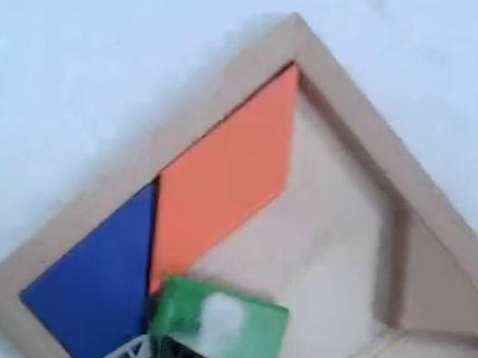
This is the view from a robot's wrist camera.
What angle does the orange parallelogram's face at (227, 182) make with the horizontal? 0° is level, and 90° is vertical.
6 degrees

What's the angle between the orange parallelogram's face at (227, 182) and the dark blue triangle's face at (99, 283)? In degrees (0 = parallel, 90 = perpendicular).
2 degrees

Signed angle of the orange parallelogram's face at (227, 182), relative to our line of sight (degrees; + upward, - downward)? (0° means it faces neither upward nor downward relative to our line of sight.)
6

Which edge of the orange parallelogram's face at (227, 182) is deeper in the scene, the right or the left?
right

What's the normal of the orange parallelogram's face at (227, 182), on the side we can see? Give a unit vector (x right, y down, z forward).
x=0.22, y=-0.11, z=-0.97

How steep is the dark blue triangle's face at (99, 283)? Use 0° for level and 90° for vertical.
4 degrees

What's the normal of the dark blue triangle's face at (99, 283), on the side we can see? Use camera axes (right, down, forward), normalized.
x=0.18, y=-0.12, z=-0.98

